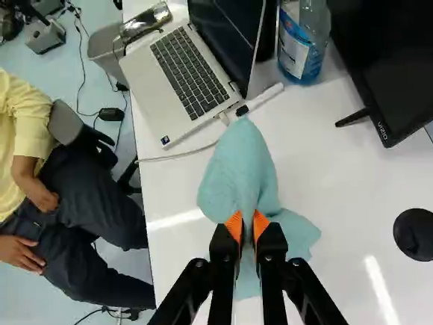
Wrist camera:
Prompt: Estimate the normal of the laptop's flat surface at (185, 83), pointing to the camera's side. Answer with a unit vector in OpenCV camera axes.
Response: [-0.29, -0.33, -0.90]

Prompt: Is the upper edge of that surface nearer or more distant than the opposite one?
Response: more distant

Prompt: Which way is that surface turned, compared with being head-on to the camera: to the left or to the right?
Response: left

